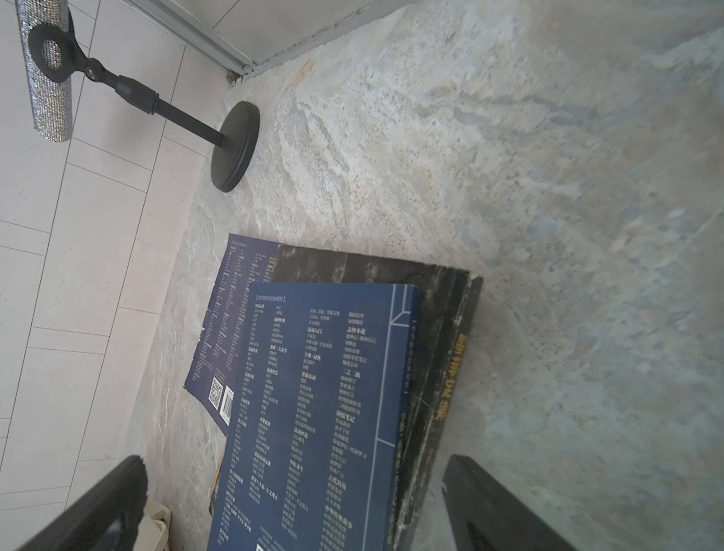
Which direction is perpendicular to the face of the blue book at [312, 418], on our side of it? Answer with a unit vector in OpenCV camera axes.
[-0.62, -0.21, -0.76]
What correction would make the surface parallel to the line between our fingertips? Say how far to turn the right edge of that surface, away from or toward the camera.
turn it 49 deg away from the camera
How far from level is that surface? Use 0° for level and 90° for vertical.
1 deg
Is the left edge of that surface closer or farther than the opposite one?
farther
